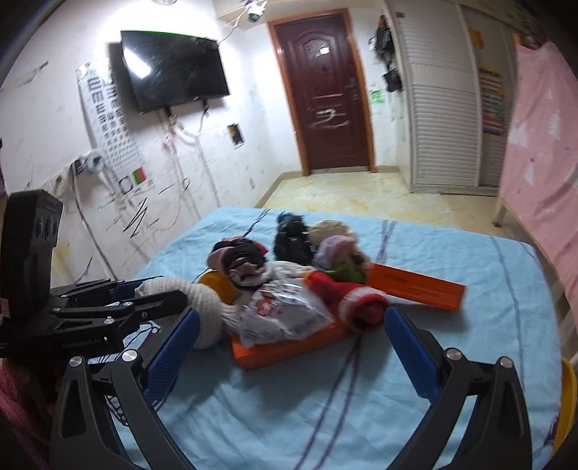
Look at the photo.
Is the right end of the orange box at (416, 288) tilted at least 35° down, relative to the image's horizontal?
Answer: nope
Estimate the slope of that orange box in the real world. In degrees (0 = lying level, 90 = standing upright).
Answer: 6°
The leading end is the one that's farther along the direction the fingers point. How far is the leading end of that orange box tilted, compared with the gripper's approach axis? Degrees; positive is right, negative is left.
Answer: -62
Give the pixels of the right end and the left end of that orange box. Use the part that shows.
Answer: (462, 300) and (369, 275)
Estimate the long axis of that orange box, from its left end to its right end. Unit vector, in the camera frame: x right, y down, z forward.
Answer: (0.87, 0.21, -0.44)
